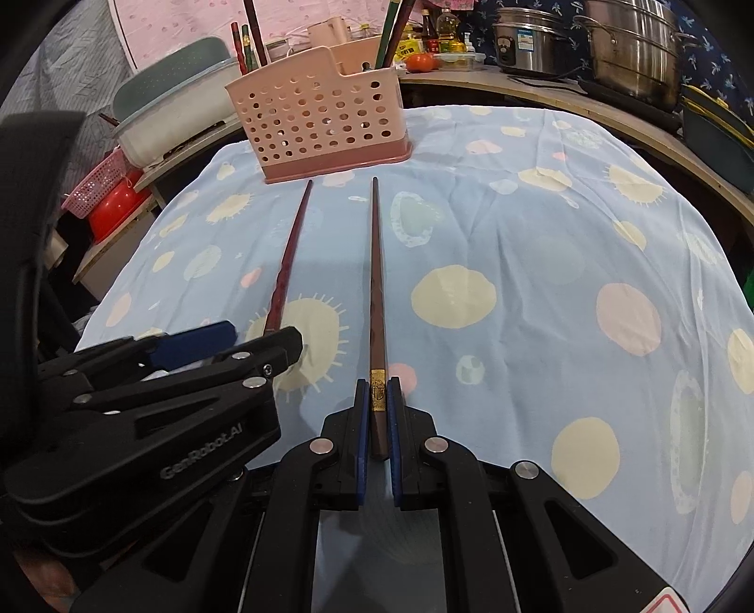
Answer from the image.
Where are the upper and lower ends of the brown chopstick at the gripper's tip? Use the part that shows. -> (374, 177) and (380, 460)
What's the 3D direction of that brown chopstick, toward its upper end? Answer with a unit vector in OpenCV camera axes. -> (-0.01, -0.72, 0.69)
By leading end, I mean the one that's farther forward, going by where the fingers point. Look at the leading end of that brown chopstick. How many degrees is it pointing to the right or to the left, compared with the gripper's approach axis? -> Left by 1 degree
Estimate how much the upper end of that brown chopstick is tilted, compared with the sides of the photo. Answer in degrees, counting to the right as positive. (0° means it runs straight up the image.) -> -1
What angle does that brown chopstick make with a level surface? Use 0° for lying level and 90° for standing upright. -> 5 degrees
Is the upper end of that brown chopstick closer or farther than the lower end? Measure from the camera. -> Farther
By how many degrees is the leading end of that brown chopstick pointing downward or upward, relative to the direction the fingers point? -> Up by 34 degrees
